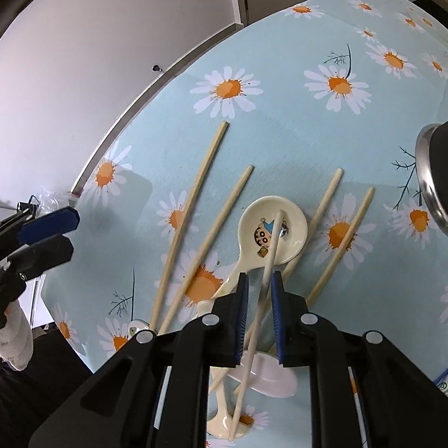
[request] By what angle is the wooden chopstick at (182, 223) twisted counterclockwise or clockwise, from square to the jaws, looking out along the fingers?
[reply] 21 degrees clockwise.
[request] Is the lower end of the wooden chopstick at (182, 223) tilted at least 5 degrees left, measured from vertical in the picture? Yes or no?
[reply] Yes.
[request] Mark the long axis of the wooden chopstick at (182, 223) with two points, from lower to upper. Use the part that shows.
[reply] (152, 330) and (226, 121)
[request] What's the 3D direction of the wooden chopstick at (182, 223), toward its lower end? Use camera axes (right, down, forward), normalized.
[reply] [-0.35, 0.94, -0.01]
